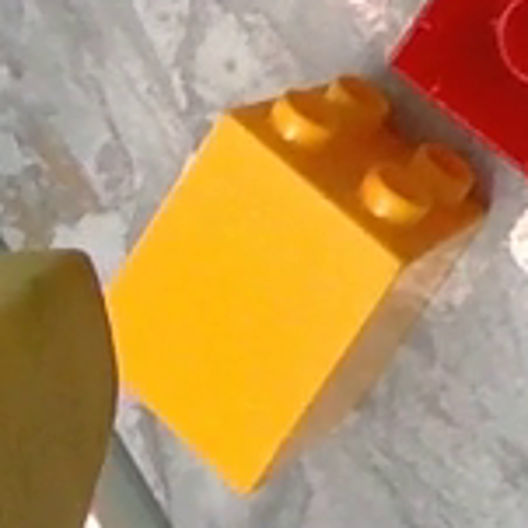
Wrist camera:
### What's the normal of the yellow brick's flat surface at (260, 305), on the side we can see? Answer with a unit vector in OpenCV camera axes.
[-0.48, 0.22, -0.85]

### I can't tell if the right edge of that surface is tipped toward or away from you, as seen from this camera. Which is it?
toward me

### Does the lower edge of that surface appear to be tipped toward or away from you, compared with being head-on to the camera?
away from me

